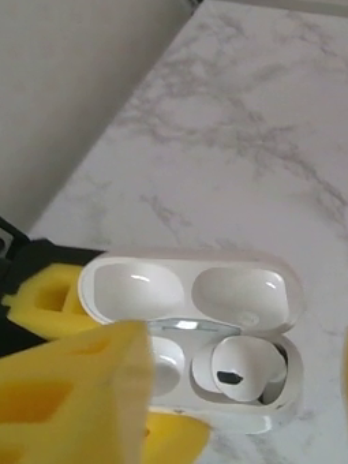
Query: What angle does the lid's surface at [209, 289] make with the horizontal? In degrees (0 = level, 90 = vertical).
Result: 54°
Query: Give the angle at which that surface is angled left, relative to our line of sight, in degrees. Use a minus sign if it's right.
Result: 15
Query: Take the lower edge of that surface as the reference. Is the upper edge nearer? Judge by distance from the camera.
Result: yes
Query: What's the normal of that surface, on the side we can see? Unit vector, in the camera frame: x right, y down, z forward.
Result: (-0.28, 0.44, -0.86)
